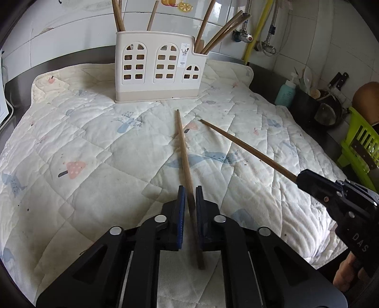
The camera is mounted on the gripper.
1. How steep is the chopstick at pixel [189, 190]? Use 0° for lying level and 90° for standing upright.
2 degrees.
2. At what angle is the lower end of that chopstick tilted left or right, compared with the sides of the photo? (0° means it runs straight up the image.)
Right by 8 degrees.
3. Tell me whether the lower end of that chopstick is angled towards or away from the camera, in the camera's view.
Towards.
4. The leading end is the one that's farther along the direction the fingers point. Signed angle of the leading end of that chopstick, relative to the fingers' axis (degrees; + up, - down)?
31
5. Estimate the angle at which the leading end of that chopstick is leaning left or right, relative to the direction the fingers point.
Left by 9 degrees.
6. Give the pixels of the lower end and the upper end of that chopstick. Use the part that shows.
[201, 269] and [178, 109]
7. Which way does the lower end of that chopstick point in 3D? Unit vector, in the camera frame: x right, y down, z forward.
(0.12, 0.72, -0.68)
